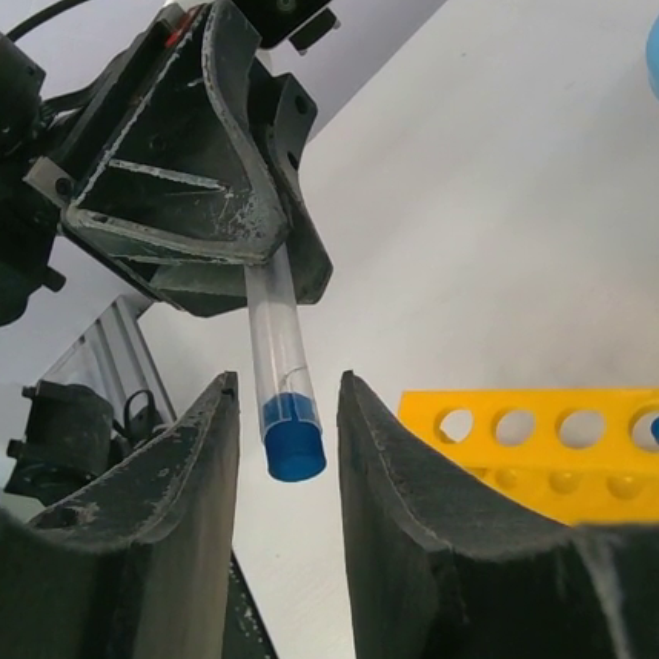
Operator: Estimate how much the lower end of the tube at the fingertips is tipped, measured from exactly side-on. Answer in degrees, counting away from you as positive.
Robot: -43
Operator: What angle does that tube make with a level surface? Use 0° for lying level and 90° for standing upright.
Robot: 1°
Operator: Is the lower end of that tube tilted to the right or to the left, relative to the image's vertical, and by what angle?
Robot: to the right by 9°
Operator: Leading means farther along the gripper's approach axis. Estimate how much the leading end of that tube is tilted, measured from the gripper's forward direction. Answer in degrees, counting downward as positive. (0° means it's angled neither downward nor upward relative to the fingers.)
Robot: 7
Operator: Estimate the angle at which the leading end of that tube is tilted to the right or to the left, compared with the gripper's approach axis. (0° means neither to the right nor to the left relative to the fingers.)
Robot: to the left by 7°
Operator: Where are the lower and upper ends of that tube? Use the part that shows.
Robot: (298, 481) and (263, 249)
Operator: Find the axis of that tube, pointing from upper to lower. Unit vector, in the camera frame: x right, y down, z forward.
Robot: (0.16, 0.71, -0.69)
